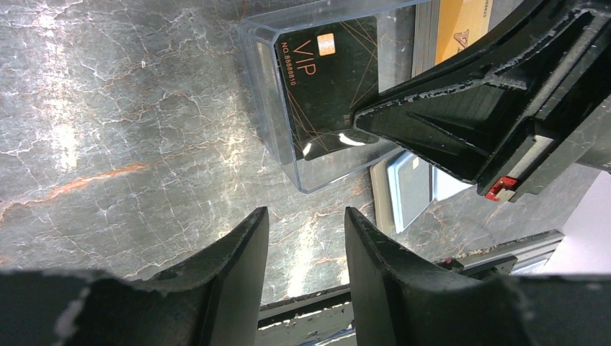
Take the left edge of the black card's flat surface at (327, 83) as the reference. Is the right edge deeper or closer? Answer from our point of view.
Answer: Deeper.
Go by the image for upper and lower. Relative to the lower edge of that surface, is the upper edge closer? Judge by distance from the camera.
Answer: Yes.
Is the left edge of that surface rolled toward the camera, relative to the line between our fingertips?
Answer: Yes.
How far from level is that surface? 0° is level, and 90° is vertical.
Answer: 9°.
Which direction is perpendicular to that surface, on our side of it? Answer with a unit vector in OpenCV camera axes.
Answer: [0.31, 0.56, -0.77]
